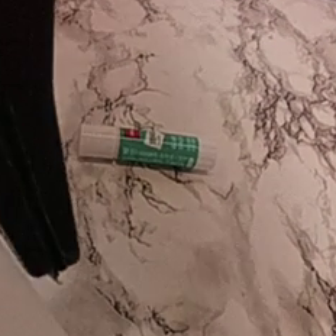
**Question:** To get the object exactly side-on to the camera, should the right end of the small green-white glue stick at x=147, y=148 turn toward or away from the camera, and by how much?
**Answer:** Turn it toward the camera by 10 degrees.

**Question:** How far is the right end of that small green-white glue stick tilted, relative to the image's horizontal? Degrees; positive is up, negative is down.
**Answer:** -6

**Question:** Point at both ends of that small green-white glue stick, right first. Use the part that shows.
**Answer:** x=215, y=155 and x=79, y=142

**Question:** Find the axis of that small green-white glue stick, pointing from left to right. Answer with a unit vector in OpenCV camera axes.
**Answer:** (0.97, 0.09, 0.22)

